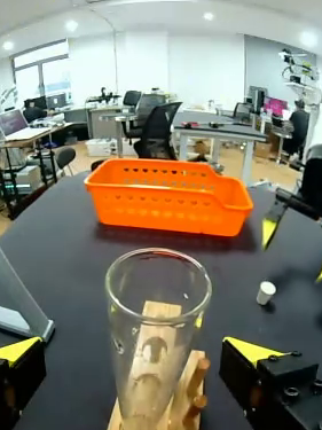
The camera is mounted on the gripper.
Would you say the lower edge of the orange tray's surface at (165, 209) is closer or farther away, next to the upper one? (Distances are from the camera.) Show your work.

Normal (right, down, forward): (-0.13, 0.62, -0.78)
Result: farther away

